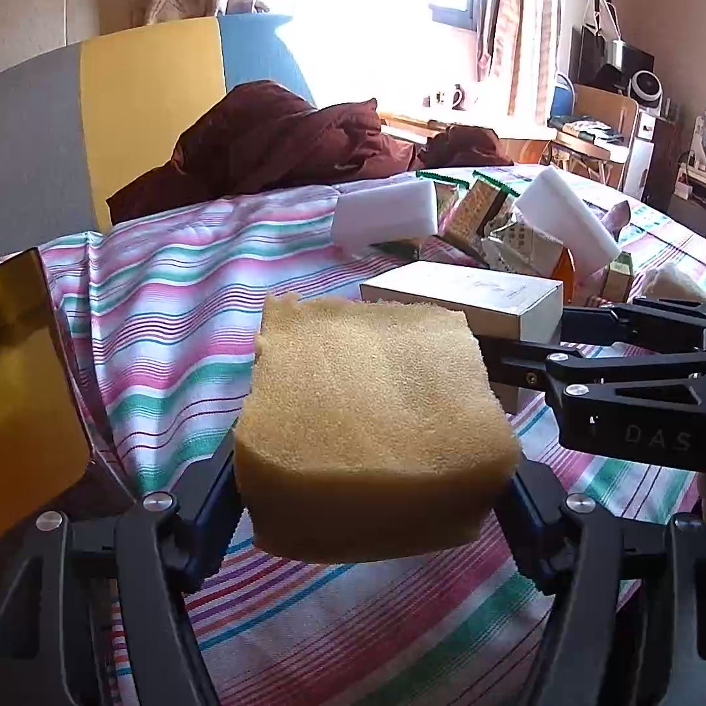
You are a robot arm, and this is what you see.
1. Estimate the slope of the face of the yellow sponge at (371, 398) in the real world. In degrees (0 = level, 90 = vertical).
3 degrees.
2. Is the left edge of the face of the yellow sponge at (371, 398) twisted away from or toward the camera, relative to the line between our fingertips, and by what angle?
Toward the camera by 4 degrees.
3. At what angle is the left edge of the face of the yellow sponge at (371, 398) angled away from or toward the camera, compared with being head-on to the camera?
Toward the camera by 7 degrees.
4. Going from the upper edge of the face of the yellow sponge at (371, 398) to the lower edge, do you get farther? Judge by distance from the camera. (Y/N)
N
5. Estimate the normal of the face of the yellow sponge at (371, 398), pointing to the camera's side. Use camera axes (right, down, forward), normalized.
(0.06, -0.74, -0.67)
